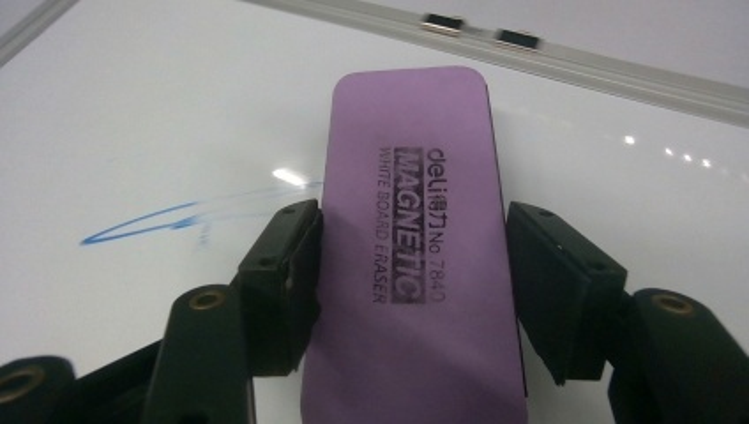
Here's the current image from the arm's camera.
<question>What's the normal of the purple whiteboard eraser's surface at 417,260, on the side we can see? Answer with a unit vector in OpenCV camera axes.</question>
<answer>x=-0.12, y=-0.40, z=-0.91</answer>
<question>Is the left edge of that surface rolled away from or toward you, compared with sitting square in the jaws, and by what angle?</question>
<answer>away by 8 deg</answer>
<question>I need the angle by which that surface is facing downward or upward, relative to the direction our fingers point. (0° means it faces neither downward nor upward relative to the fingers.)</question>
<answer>up by 42 deg</answer>
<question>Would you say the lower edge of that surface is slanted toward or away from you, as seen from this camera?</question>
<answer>toward</answer>
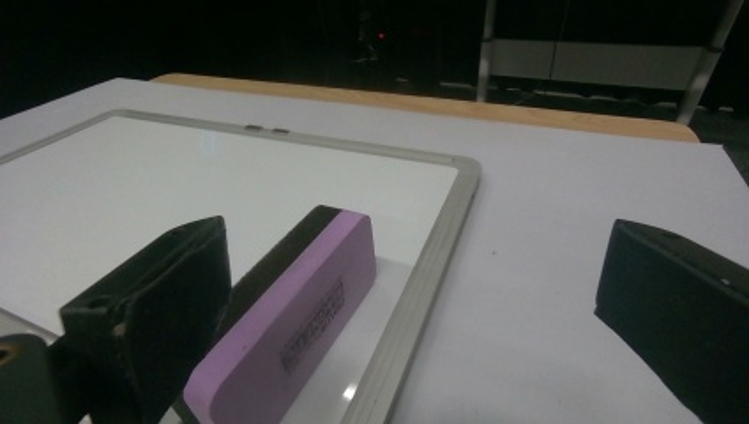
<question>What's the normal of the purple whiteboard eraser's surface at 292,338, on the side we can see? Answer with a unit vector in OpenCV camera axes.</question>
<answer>x=0.87, y=0.18, z=-0.45</answer>
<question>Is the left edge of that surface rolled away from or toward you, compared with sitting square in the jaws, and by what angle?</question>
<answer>toward by 61 deg</answer>
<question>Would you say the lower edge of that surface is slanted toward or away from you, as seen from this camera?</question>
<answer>away</answer>
